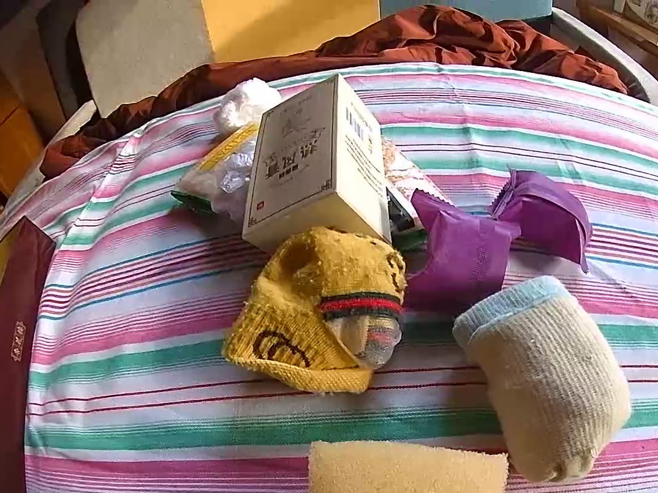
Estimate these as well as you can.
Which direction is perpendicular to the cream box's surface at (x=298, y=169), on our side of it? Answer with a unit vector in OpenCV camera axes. (-0.56, -0.42, -0.71)
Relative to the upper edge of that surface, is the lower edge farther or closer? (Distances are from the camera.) closer
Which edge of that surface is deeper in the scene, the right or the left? left
